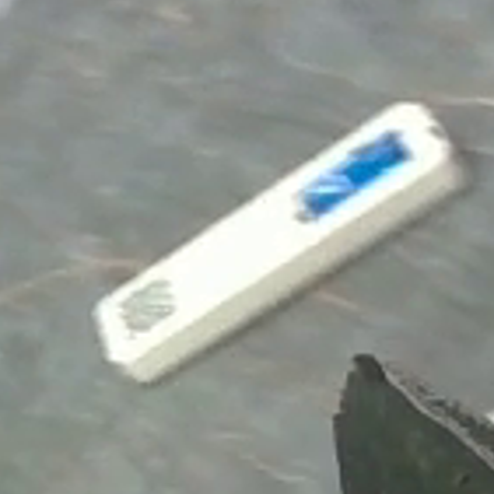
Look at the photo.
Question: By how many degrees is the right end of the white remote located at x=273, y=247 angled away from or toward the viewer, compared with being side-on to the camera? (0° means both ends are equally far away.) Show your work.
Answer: Ends: right x=445, y=132; left x=108, y=358
Axis, left to right (right, down, forward): [0.81, -0.56, -0.17]
Result: 9° toward the viewer.

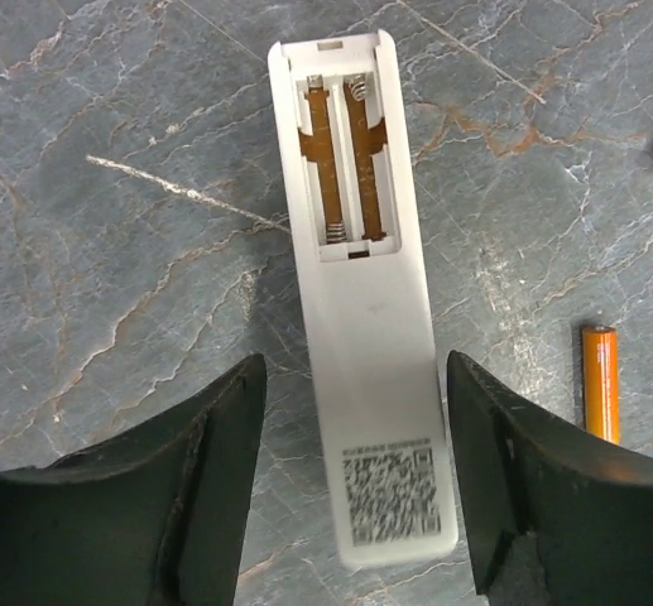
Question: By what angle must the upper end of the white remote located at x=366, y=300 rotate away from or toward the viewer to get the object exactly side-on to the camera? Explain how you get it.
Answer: Ends: upper x=334, y=35; lower x=397, y=564
Axis, lower to upper (right, down, forward): [-0.12, -0.99, -0.07]
Result: Turn it 6° away from the viewer.

